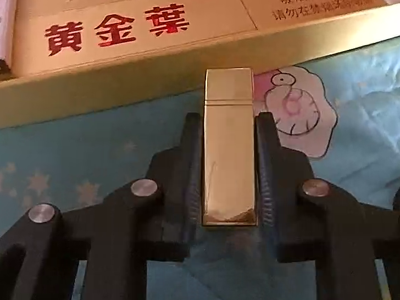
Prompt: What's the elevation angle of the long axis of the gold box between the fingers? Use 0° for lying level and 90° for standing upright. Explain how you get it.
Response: Ends: lower x=227, y=226; upper x=230, y=67
Axis, upper to lower (right, down, forward): [-0.06, 0.95, -0.32]
Up: [0.07, -0.35, -0.93]
Result: 2°

